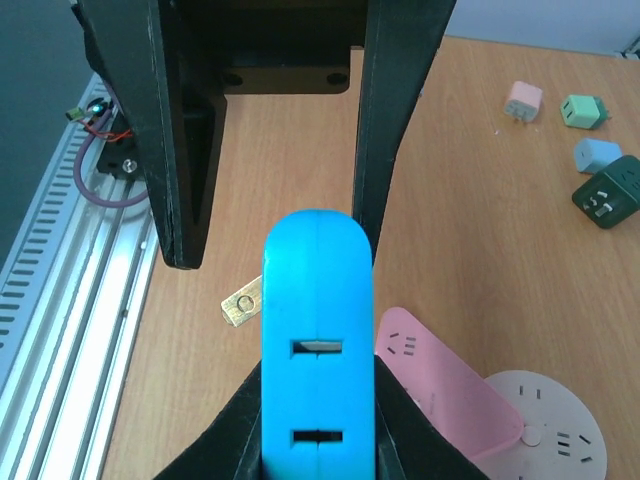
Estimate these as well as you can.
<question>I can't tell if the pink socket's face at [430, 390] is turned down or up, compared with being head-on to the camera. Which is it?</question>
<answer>Up</answer>
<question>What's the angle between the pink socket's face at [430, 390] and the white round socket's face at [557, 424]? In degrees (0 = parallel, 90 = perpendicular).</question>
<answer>6 deg</answer>
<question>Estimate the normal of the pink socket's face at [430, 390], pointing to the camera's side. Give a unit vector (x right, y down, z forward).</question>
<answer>[-0.13, -0.65, -0.75]</answer>
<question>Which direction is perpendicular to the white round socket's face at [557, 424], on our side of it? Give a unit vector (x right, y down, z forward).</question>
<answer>[-0.14, -0.57, -0.81]</answer>
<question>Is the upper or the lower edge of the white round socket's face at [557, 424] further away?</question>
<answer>Upper</answer>
